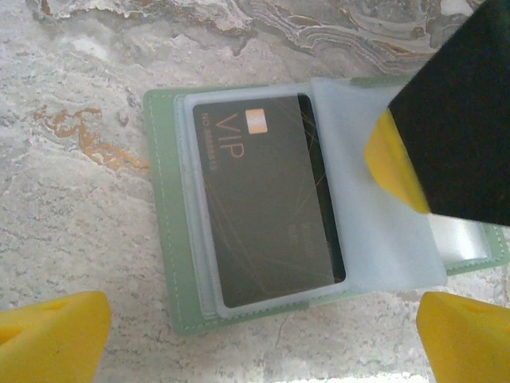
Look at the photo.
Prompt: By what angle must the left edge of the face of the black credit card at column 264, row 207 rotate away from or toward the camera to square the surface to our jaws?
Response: turn it 11° away from the camera

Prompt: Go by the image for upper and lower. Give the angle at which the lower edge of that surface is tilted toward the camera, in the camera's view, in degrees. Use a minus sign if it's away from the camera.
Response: 6

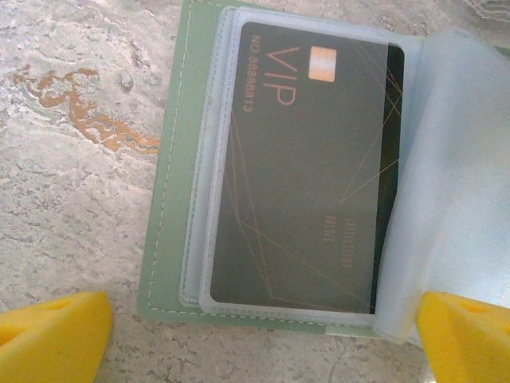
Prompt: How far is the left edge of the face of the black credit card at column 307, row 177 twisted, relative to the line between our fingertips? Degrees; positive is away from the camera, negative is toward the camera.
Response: -5

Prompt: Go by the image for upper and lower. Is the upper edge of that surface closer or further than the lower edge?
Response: further

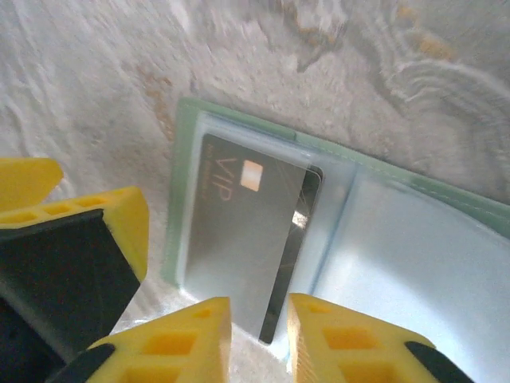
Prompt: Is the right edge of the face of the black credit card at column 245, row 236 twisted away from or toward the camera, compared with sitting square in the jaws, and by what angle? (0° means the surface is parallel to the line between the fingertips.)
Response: 36° toward the camera

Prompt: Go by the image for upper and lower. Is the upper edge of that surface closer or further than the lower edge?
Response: closer

